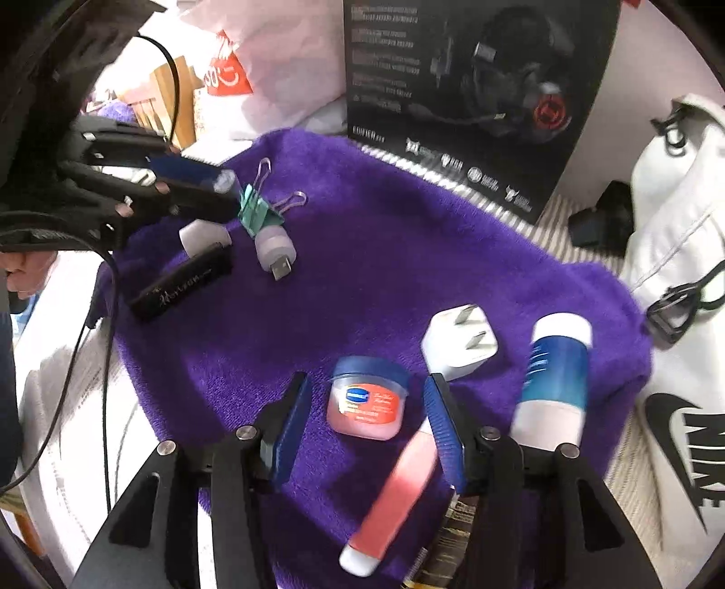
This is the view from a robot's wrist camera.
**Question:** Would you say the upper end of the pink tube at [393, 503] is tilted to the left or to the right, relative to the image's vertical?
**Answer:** to the right

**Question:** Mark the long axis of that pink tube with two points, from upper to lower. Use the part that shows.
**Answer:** [436, 431] and [343, 569]

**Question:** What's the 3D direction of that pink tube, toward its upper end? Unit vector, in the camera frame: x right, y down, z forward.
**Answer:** [0.52, -0.74, 0.41]

